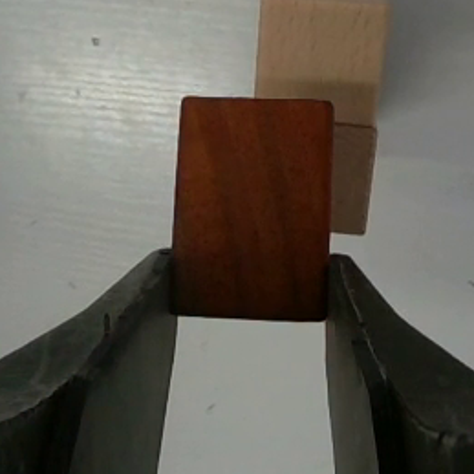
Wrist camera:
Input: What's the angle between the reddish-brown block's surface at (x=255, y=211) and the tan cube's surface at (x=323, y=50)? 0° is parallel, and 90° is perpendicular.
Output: 28 deg
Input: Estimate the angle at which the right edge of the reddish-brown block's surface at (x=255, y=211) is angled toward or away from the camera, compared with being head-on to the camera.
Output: 4 deg toward the camera
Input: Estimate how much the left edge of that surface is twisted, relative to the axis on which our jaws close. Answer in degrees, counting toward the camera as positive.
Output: -2
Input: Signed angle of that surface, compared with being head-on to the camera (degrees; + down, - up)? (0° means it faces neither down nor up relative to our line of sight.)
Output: -4
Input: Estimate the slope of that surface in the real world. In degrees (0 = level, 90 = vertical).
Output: 29 deg
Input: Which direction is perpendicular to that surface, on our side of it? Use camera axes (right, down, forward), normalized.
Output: (-0.09, -0.03, -1.00)
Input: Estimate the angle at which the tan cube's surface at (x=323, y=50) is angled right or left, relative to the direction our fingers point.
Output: 5 deg left
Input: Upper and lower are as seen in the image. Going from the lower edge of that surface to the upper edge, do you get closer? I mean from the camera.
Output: yes
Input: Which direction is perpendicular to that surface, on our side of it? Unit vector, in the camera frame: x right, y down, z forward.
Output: (-0.14, 0.44, -0.89)
